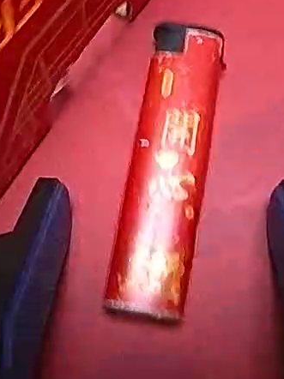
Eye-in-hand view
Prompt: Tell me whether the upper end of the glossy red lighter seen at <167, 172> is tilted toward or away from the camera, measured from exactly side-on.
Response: away

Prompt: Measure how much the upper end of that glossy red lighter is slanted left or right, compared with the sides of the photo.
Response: 11° right

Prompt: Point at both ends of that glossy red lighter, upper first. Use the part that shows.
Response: <194, 24> and <138, 319>

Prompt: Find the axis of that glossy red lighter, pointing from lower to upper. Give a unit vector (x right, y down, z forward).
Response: (0.19, -0.94, 0.28)

